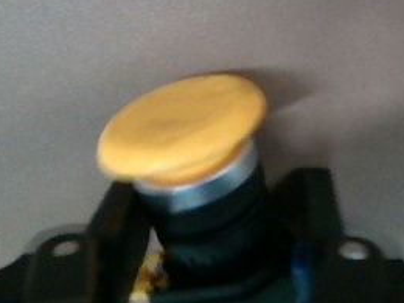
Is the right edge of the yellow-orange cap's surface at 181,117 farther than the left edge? no
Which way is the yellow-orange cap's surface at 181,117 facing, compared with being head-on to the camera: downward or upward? upward
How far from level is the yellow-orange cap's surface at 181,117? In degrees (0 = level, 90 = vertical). 76 degrees
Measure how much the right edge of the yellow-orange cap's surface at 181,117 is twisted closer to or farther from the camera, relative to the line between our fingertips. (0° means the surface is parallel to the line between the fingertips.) closer to the camera by 11 degrees
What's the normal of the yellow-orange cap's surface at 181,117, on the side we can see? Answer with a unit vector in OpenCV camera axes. (-0.26, -0.74, -0.62)
